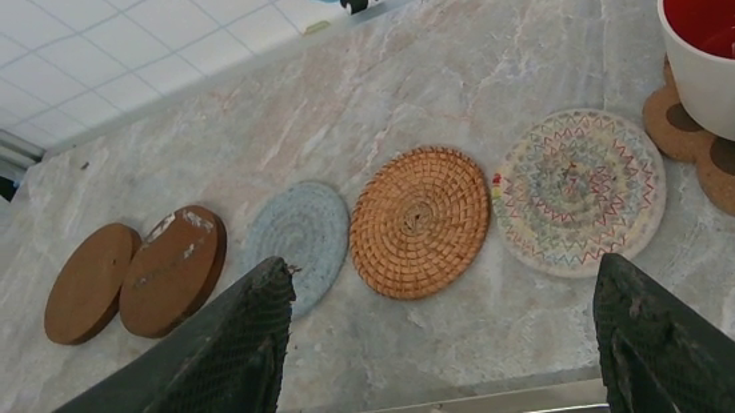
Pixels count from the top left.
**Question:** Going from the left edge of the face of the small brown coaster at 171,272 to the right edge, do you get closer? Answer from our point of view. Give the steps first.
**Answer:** Normal (right, down, forward): (-0.55, -0.38, -0.75)
Result: Yep.

